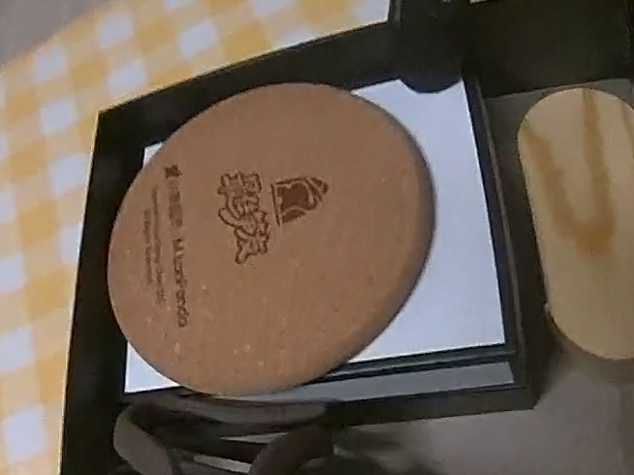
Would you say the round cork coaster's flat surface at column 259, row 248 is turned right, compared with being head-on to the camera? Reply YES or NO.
NO
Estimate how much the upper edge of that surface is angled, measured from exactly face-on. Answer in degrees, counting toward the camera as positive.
-28
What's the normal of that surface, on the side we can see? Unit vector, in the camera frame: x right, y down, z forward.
[-0.33, -0.45, -0.83]
